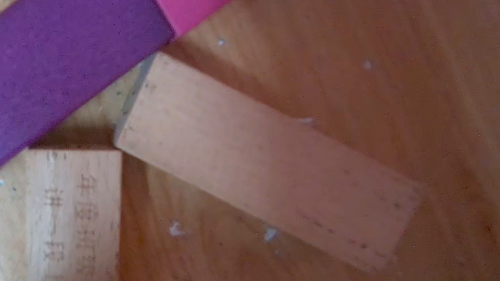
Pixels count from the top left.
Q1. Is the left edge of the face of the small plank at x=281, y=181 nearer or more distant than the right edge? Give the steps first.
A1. Normal (right, down, forward): x=0.45, y=0.12, z=-0.89
Result: nearer

